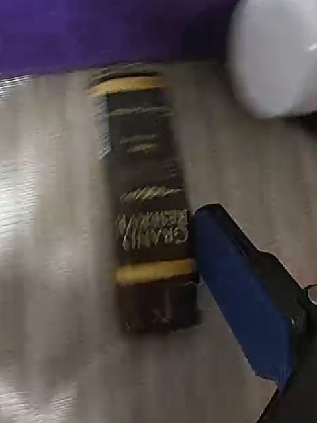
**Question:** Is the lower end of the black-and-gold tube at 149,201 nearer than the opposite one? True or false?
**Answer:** True

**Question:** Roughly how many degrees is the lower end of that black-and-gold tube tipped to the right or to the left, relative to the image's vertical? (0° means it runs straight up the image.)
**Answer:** To the right by 6°

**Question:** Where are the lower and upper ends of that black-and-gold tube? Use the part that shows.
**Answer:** 159,334 and 131,67

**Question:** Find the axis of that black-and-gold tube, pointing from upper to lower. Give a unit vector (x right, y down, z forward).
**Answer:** x=0.12, y=0.98, z=-0.17

